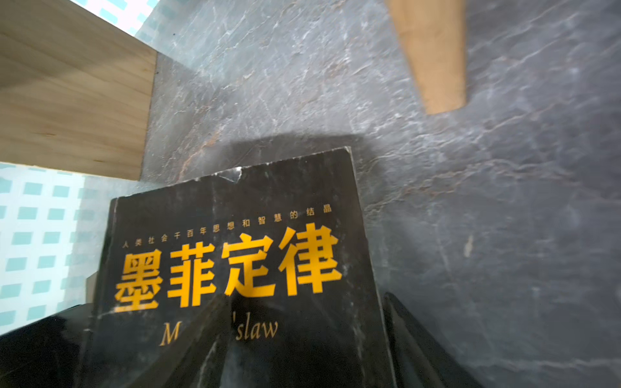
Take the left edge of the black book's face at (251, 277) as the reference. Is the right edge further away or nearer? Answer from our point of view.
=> nearer
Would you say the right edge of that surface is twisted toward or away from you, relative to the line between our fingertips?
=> toward
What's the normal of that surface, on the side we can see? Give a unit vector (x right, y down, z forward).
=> [-0.21, -0.28, -0.94]
